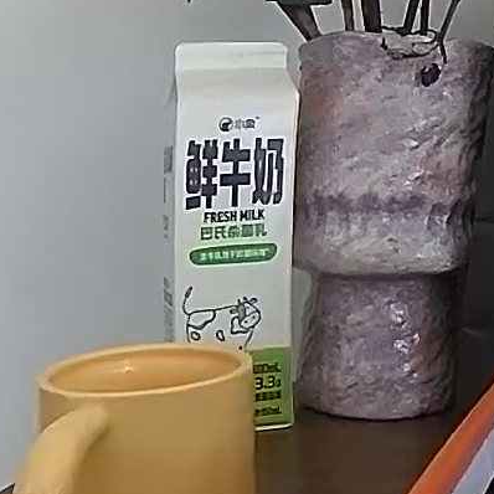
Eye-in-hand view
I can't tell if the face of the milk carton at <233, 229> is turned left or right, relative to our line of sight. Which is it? Right.
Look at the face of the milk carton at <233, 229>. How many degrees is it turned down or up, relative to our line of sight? Down by 3°.
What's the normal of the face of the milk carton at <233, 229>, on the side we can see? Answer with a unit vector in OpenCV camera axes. (0.19, 0.06, -0.98)
